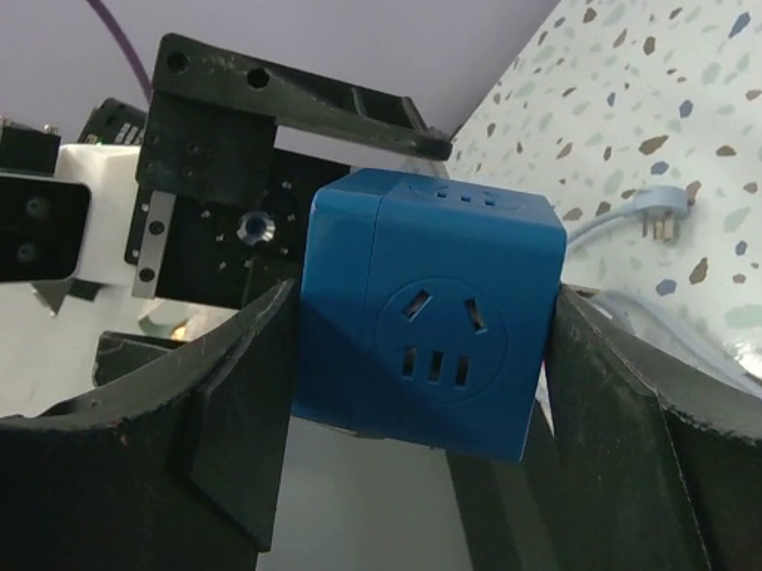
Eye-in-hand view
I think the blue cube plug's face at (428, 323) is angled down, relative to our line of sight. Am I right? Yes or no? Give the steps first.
Normal (right, down, forward): x=-0.15, y=0.29, z=-0.95
Result: Yes.
